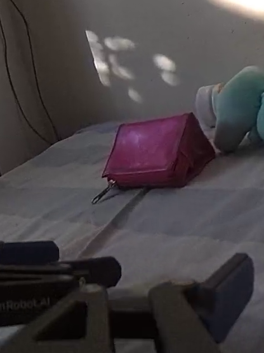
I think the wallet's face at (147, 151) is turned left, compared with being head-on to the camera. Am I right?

Yes.

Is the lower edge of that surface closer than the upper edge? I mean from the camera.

Yes.

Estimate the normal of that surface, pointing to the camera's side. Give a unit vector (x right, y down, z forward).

(-0.67, -0.41, -0.62)

